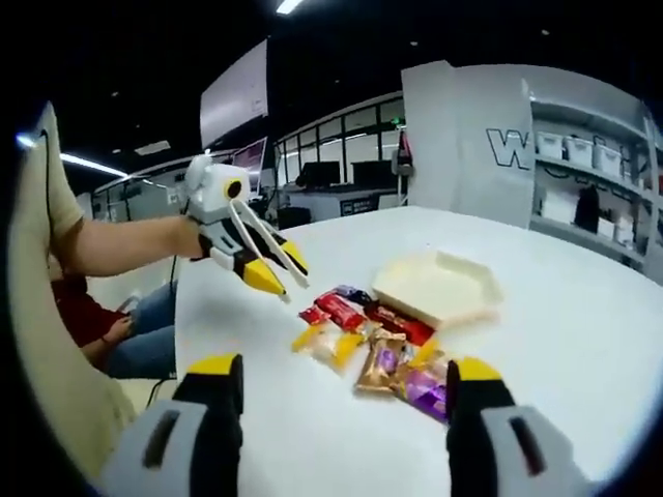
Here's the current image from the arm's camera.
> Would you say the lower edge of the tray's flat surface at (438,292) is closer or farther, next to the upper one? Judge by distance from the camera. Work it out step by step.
Normal (right, down, forward): [-0.08, -0.94, -0.32]
Result: Closer
